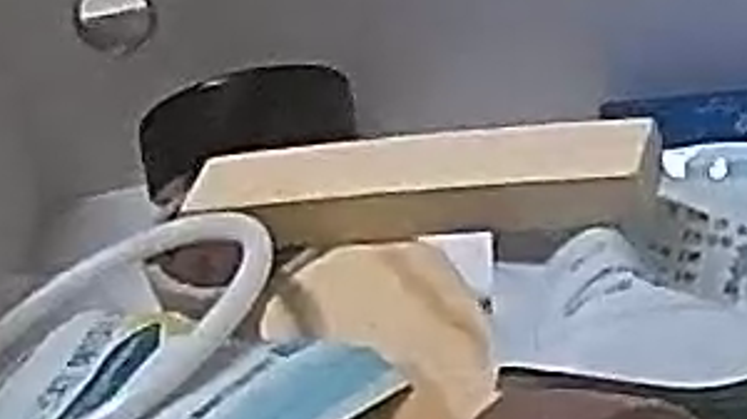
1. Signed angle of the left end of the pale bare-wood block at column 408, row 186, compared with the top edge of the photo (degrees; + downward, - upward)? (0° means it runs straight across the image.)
3
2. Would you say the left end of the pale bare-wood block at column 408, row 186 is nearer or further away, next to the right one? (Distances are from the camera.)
Further away
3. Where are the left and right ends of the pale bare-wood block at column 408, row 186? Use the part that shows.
column 158, row 205 and column 659, row 177
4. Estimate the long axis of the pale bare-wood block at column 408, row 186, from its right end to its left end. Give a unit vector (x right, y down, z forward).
x=-0.90, y=0.03, z=0.43
